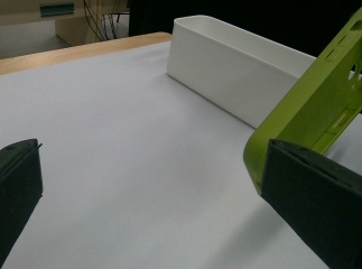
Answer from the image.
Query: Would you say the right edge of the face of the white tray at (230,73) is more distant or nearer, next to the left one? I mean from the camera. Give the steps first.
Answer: Normal (right, down, forward): [-0.64, 0.39, -0.66]
Result: nearer
